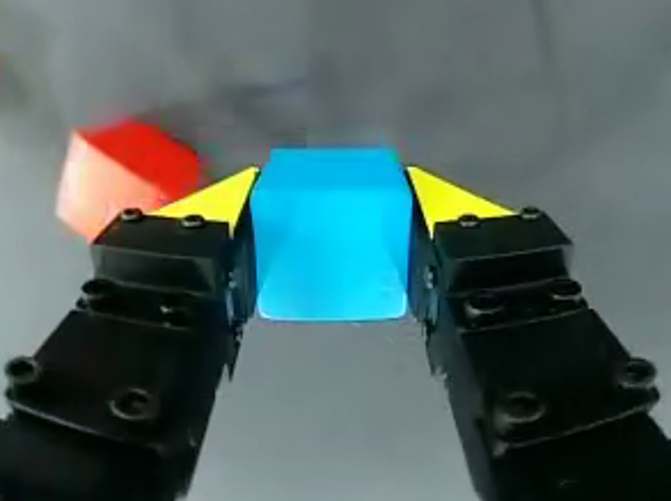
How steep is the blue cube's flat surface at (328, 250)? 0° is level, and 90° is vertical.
8 degrees.
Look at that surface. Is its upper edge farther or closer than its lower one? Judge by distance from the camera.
Closer.
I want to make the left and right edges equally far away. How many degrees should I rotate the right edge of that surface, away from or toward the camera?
Turn it away from the camera by 3 degrees.
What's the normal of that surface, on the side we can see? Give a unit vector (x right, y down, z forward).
[-0.03, 0.42, -0.91]
